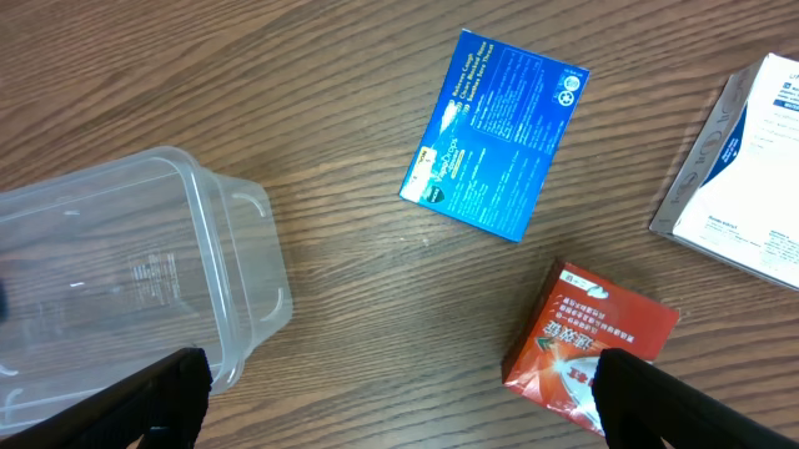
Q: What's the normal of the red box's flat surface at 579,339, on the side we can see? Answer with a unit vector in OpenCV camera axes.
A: [-0.17, 0.04, -0.98]
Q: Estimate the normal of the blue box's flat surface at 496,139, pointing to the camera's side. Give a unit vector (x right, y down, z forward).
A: [-0.15, 0.03, -0.99]
